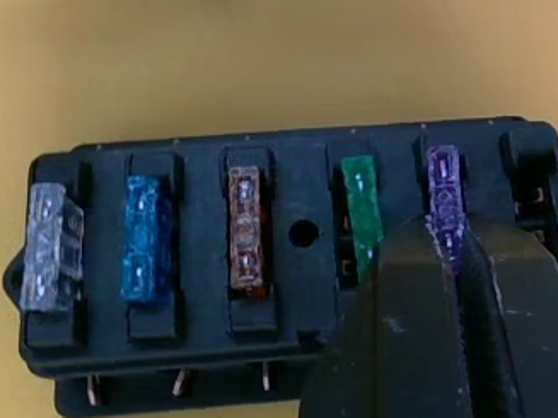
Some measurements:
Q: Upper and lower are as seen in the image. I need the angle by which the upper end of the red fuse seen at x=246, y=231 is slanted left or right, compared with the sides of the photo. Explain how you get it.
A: Ends: upper x=243, y=167; lower x=248, y=297
Result: 2 degrees left
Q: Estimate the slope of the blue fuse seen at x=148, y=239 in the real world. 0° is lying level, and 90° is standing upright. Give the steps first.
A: Ends: upper x=147, y=176; lower x=148, y=302
Axis, lower to upper (right, down, forward): [-0.06, -0.97, 0.25]
Up: [-0.08, -0.24, -0.97]
Result: 1 degree
